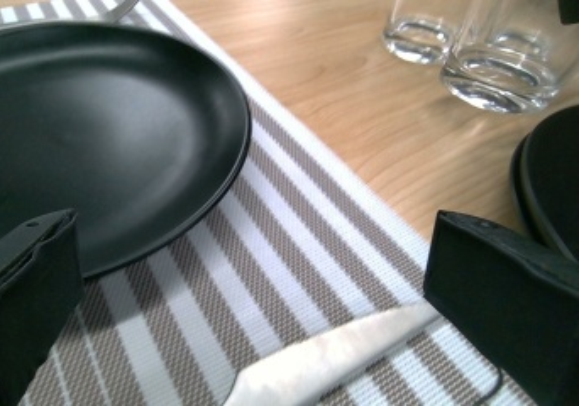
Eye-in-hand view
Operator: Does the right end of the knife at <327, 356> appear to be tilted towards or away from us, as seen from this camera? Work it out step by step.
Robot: Ends: right <436, 310>; left <224, 399>
Axis, left to right (right, down, forward): x=0.86, y=-0.23, z=0.46
Result: away
